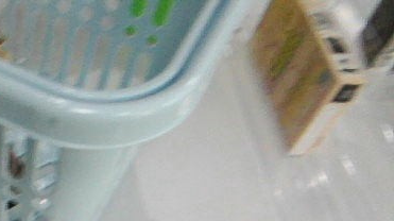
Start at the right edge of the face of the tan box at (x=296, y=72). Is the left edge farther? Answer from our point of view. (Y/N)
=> Y
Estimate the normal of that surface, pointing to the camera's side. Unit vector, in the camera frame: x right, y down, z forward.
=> x=-0.92, y=-0.07, z=-0.38
